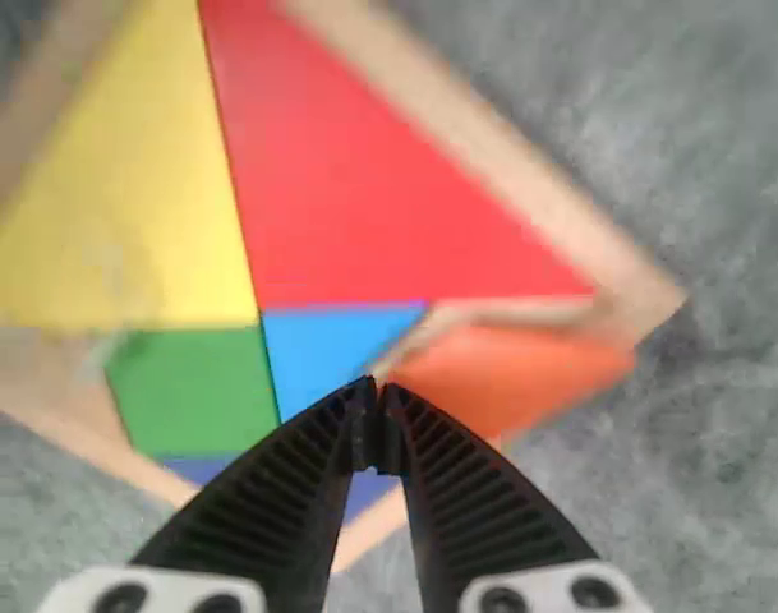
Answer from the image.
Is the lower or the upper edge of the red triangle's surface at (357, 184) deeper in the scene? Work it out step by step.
Normal (right, down, forward): x=-0.07, y=0.43, z=-0.90
Result: The lower edge.
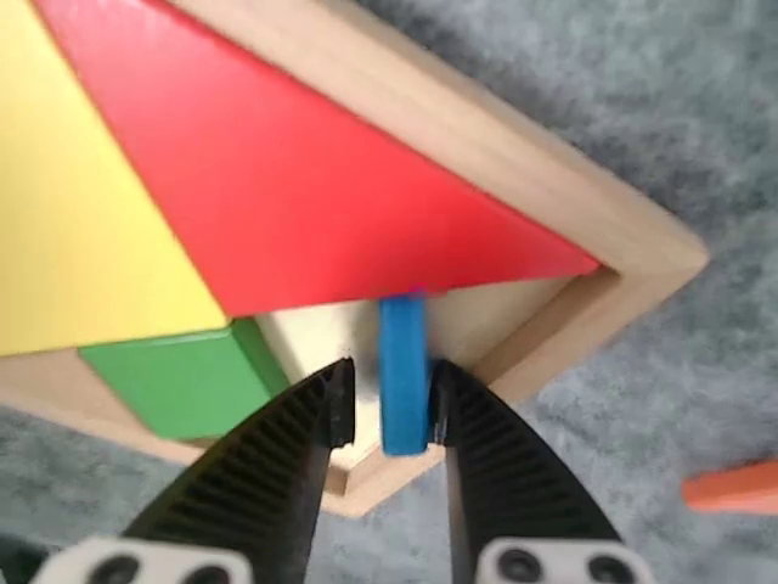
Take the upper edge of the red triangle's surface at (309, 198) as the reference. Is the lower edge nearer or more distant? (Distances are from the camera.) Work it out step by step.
Normal (right, down, forward): x=-0.06, y=0.66, z=-0.75
Result: More distant.
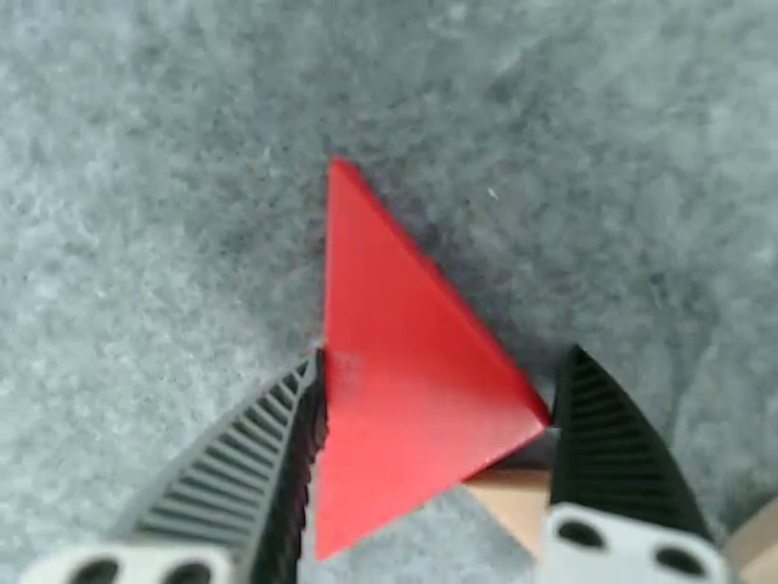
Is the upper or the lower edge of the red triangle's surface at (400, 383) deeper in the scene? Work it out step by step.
Normal (right, down, forward): x=-0.18, y=0.29, z=-0.94
Result: The lower edge.
